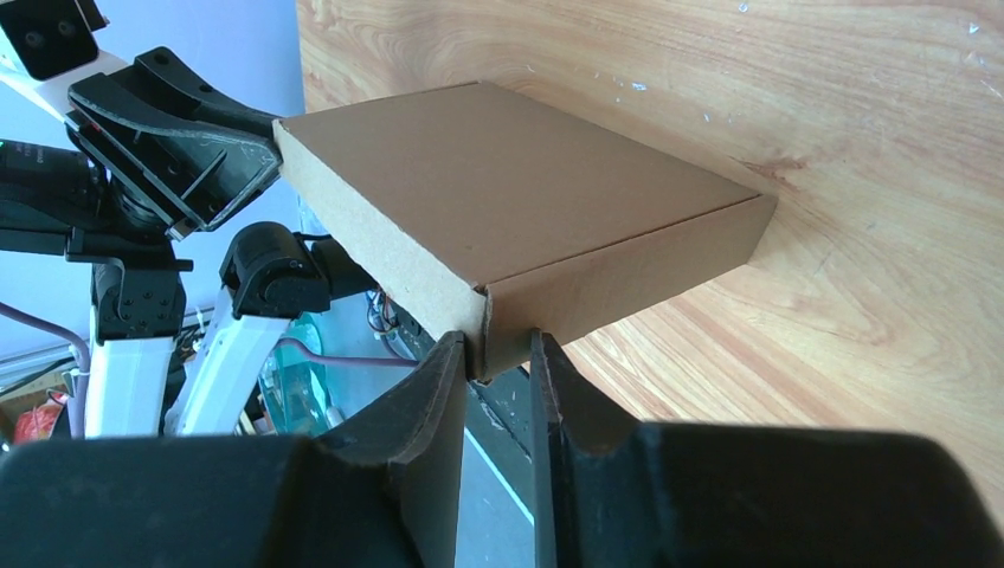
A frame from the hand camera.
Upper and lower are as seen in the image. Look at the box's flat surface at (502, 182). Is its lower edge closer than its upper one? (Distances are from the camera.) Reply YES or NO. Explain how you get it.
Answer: Normal (right, down, forward): [0.04, -0.82, -0.57]
Result: YES
